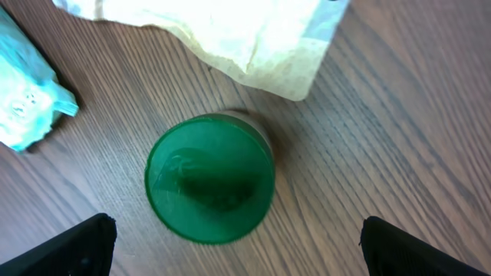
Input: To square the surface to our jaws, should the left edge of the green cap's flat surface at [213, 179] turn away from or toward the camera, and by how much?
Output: turn it toward the camera by 4°
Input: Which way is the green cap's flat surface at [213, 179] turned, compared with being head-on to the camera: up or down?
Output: down
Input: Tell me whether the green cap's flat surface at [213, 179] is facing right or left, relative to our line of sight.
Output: left
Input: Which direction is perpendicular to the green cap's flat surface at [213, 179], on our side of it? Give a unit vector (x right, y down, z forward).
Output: (-0.07, 0.10, -0.99)
